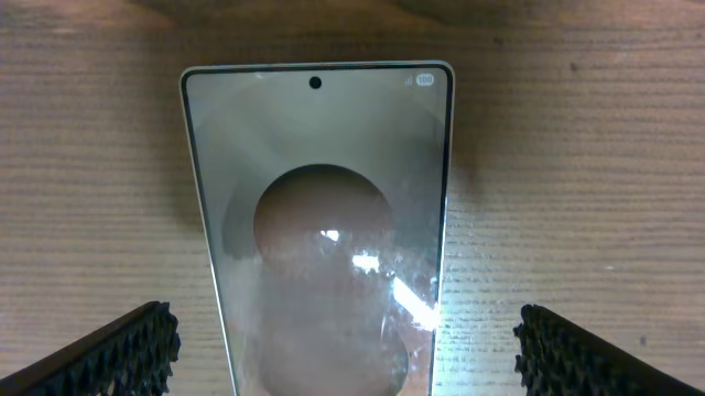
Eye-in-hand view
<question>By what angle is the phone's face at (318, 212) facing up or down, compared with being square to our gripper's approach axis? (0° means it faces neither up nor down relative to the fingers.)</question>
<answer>6 degrees up</answer>
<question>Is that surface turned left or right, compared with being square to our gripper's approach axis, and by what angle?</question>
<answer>0 degrees</answer>
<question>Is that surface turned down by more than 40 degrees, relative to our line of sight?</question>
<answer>No</answer>
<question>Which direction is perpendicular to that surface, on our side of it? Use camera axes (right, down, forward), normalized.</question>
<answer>x=-0.01, y=0.34, z=-0.94</answer>
